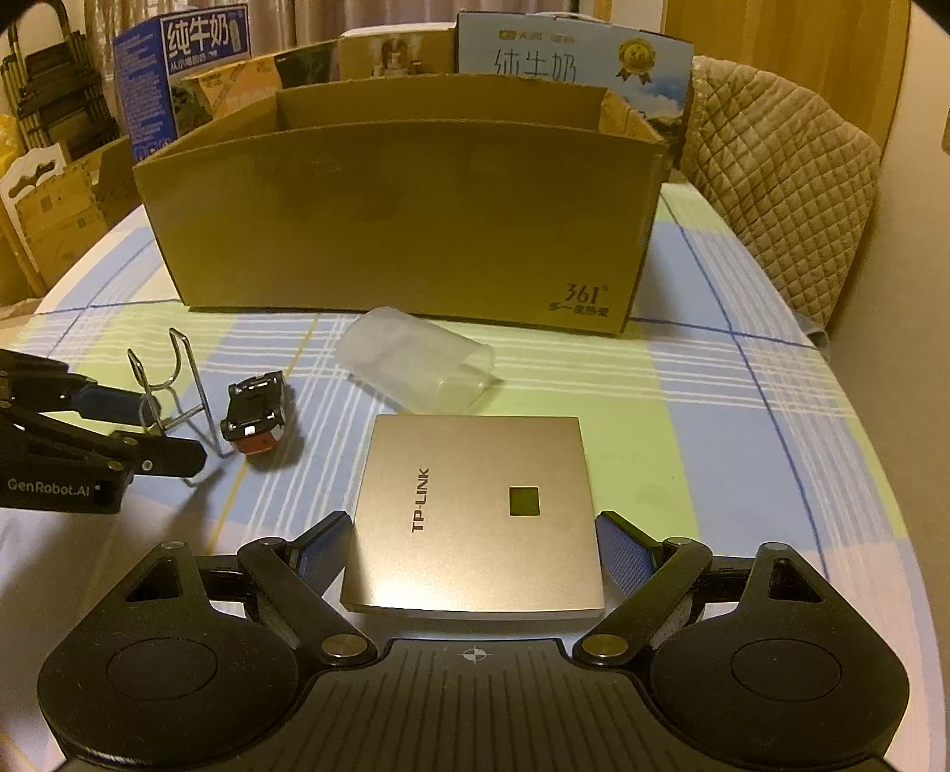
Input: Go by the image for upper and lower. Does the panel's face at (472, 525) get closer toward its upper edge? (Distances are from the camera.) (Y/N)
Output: N
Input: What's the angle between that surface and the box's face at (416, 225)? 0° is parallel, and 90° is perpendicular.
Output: 87 deg.
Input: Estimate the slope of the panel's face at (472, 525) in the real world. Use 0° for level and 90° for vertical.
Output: 2 deg.
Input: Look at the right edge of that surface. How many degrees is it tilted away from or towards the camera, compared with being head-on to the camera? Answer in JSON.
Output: {"direction": "towards", "degrees": 1}
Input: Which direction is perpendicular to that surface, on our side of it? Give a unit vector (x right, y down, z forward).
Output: [-0.01, -0.71, -0.71]
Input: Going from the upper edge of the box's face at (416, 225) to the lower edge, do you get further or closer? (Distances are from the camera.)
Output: Further.
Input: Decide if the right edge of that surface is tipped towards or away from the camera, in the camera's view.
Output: Towards.
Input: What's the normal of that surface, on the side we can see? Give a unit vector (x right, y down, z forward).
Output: [-0.13, 0.73, -0.67]
